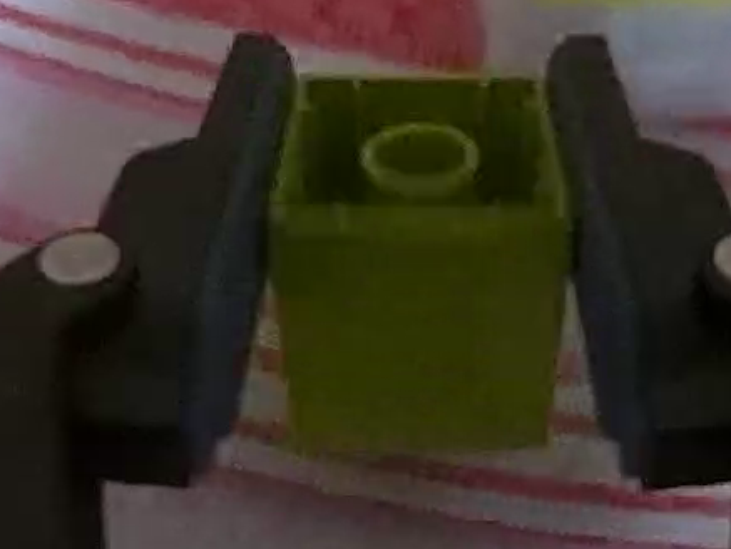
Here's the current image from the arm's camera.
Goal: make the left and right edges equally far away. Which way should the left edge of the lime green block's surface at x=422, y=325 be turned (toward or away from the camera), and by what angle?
turn it toward the camera by 1°
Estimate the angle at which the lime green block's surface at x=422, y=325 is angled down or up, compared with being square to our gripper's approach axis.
down by 4°
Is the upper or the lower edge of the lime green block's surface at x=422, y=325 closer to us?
the upper edge
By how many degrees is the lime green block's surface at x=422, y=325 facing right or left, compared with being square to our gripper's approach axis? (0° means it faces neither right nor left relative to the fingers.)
left by 2°
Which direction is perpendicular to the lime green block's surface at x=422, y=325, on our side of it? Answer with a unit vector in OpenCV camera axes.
[-0.06, 0.71, -0.70]
